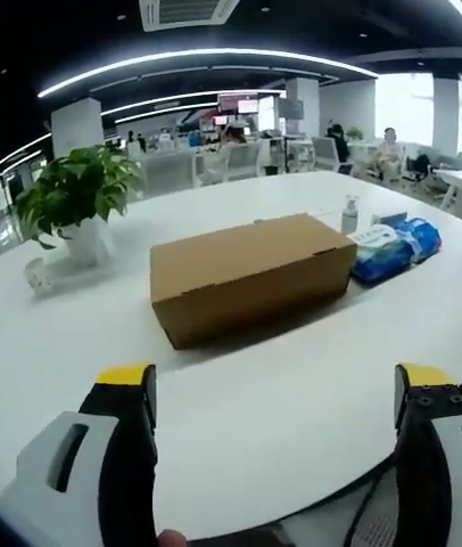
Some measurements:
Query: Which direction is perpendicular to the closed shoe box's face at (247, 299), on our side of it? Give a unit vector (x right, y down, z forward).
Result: [0.28, 0.52, -0.81]
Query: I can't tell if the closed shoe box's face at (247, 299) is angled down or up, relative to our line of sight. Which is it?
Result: down
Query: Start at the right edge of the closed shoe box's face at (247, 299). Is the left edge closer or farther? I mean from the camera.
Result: closer
